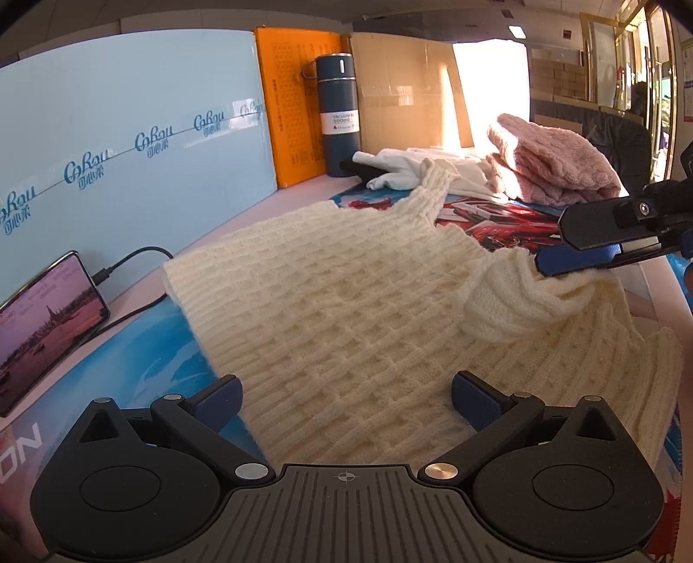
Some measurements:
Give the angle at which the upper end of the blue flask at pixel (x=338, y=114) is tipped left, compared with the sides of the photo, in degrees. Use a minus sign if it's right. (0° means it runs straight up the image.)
2
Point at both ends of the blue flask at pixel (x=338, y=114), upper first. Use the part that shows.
(x=336, y=53) and (x=340, y=176)
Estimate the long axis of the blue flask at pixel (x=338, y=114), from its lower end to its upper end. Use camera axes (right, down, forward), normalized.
x=-0.03, y=-0.85, z=-0.53
